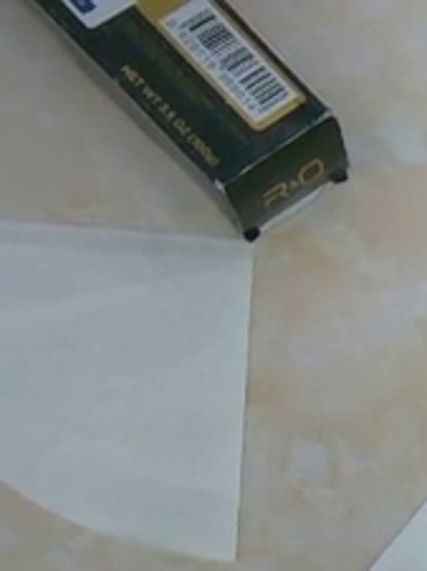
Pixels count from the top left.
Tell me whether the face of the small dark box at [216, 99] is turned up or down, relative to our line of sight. Up.
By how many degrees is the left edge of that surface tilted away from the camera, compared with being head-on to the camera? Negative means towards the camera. 13
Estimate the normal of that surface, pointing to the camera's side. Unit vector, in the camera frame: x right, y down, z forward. x=-0.22, y=-0.39, z=-0.89
